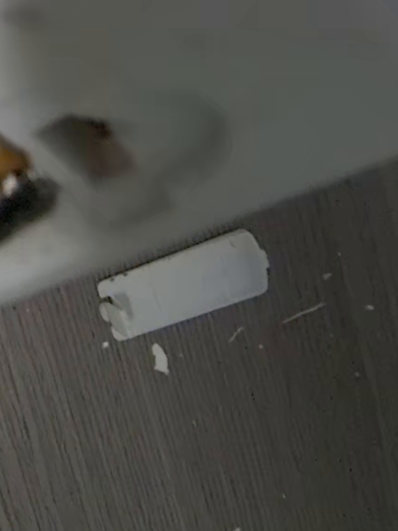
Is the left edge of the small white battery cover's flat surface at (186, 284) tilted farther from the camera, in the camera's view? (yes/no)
No.

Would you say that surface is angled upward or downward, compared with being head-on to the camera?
Downward.

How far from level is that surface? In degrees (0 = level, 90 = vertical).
2°.

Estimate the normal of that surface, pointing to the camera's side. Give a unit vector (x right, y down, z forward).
[0.46, 0.43, -0.78]

